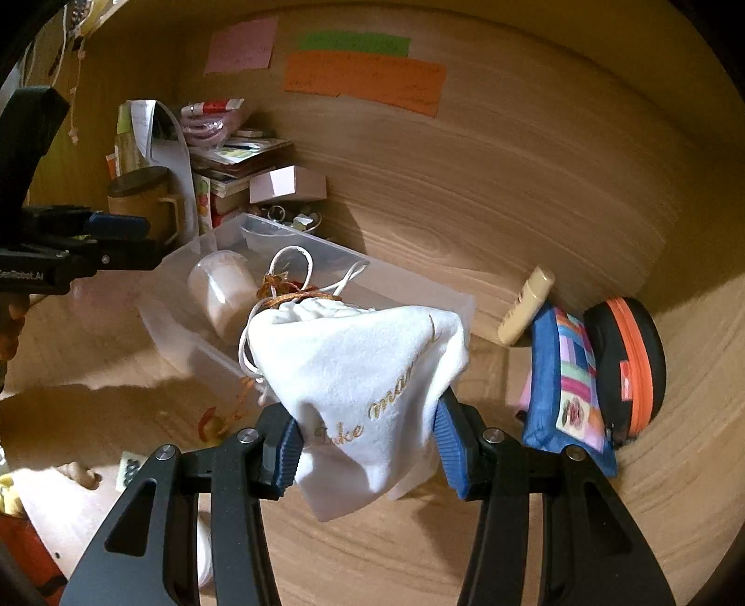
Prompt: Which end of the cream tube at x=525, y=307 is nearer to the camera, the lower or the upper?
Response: The upper end

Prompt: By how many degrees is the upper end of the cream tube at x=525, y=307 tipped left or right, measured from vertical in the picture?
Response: Right by 32°

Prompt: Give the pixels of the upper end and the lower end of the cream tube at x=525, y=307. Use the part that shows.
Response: x=548, y=270 and x=501, y=344

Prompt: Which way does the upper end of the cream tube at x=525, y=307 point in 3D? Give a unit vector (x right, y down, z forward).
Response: [0.19, -0.75, -0.64]

